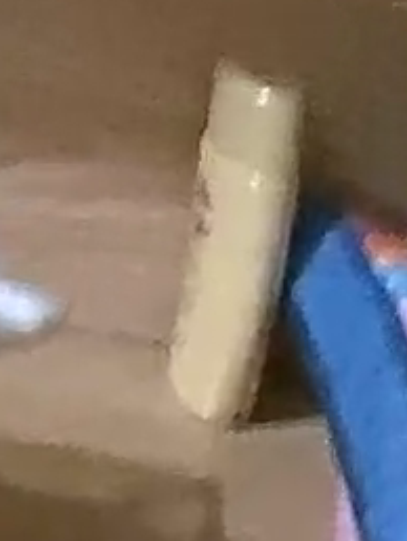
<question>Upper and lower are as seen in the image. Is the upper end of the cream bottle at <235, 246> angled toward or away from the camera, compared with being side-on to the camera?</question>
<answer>Toward.</answer>
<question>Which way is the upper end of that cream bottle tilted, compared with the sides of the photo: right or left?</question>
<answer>Right.</answer>
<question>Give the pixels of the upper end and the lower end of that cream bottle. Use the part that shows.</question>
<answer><256, 69> and <204, 422></answer>
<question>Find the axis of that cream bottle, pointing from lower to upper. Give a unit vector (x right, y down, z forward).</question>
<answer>x=0.19, y=-0.90, z=-0.40</answer>
